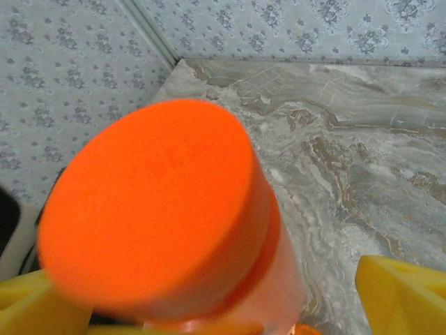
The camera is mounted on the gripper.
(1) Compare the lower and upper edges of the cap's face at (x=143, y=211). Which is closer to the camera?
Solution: Lower.
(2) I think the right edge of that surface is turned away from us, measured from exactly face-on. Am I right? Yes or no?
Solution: No.
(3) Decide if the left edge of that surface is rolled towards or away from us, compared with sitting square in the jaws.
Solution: Away.
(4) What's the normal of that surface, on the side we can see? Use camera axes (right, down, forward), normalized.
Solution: [-0.26, -0.55, -0.79]
